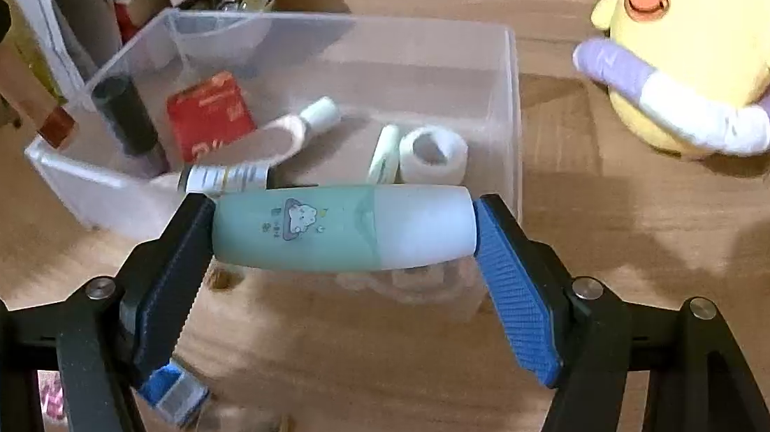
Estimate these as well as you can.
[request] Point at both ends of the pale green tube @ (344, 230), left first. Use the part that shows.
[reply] (212, 228) and (475, 224)
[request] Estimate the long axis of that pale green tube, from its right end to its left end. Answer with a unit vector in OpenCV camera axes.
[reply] [-1.00, 0.03, -0.07]
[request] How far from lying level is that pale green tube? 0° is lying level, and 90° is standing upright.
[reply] 4°
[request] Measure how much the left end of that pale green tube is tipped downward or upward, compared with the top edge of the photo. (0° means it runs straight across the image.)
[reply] Downward by 1°
